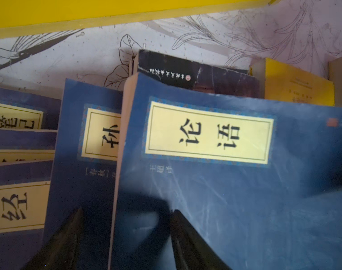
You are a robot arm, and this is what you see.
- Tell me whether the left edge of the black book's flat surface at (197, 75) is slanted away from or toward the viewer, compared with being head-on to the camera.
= Toward the viewer
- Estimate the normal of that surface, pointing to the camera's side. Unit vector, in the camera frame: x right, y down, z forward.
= x=0.51, y=0.01, z=-0.86
